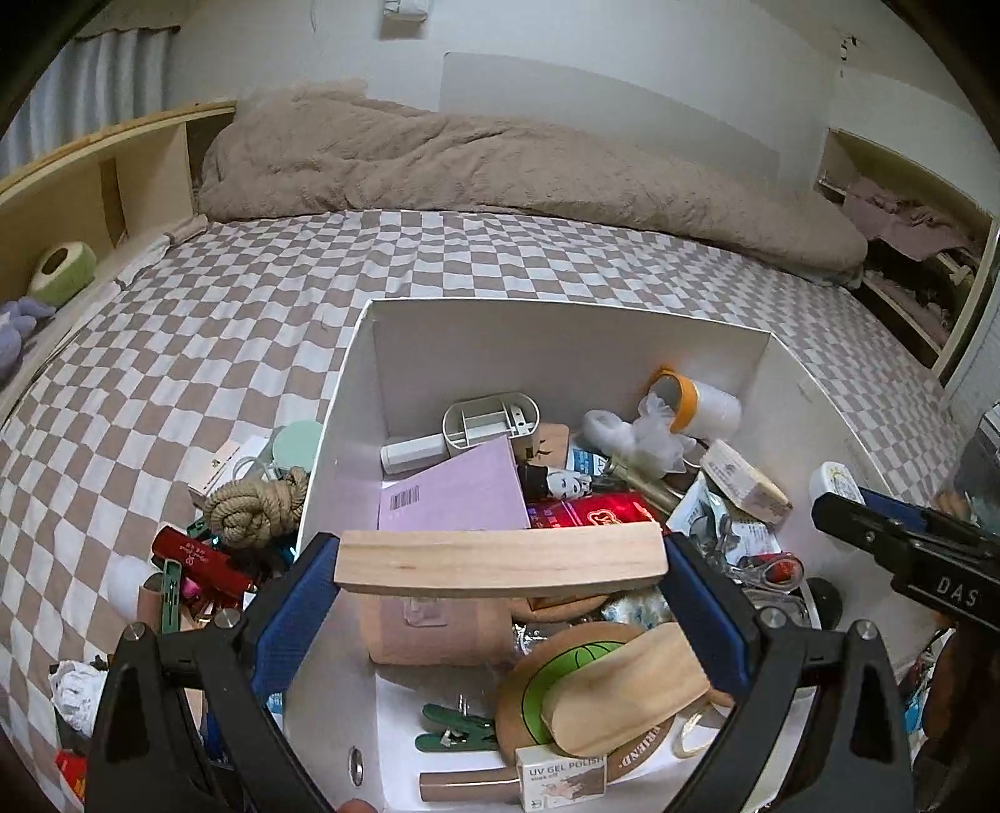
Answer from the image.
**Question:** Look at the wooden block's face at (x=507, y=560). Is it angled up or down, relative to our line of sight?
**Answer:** up

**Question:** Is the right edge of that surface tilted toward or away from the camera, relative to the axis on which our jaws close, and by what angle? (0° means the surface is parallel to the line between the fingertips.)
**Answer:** 4° toward

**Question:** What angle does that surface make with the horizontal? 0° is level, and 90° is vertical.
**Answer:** 10°

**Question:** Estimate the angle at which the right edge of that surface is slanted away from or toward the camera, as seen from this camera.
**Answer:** 1° toward

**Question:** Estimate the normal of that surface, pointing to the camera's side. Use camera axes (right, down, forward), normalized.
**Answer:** [-0.04, -0.68, -0.74]

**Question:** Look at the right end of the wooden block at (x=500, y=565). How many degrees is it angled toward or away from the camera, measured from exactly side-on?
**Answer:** 2° toward

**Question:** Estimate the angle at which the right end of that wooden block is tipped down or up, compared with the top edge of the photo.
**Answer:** 2° up

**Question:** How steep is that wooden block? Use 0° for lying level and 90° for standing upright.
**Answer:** 9°

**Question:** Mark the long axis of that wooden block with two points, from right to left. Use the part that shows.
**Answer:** (x=665, y=549) and (x=334, y=563)

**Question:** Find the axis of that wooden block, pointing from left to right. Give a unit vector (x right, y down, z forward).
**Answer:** [1.00, -0.05, -0.01]

